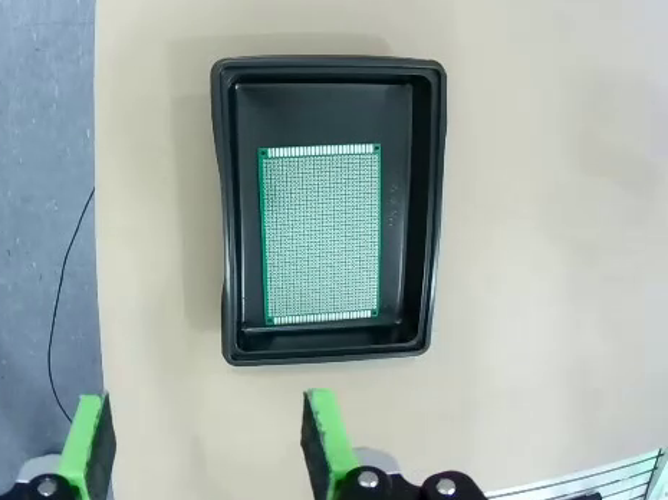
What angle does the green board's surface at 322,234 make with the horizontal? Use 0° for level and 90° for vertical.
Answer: 1°
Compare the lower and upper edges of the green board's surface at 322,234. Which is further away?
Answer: Lower
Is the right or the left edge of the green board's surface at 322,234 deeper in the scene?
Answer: Right
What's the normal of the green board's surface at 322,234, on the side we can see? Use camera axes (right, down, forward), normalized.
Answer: (0.22, 0.28, -0.93)
